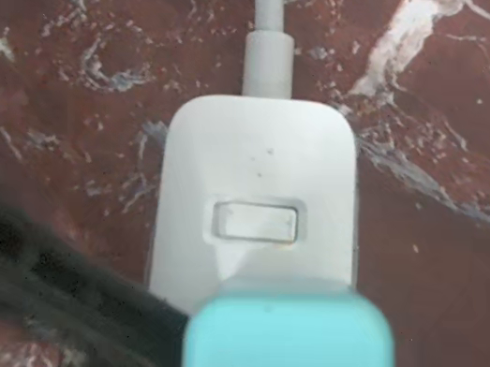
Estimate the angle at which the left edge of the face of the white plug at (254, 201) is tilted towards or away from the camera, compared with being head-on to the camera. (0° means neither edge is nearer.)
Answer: away by 3 deg
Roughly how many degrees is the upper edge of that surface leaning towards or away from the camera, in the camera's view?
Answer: away by 4 deg
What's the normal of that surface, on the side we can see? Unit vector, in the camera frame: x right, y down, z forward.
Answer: x=-0.07, y=-0.09, z=-0.99
